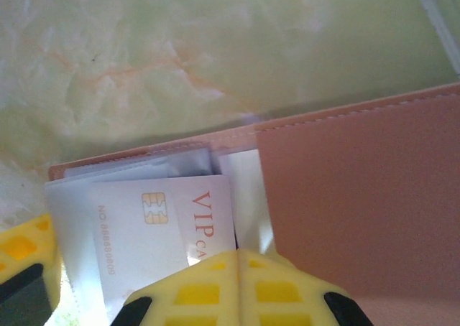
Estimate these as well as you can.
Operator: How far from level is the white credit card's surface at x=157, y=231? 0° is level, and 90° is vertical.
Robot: 8°.
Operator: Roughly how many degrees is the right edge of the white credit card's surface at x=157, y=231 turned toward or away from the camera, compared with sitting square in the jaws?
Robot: 12° toward.
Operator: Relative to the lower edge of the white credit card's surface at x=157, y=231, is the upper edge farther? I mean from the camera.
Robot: No.
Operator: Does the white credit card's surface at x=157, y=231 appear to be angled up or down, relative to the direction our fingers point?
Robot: Up.
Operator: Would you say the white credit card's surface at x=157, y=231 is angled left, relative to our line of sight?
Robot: Yes.
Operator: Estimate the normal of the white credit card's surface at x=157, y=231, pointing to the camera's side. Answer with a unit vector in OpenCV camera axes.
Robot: [-0.23, 0.14, -0.96]
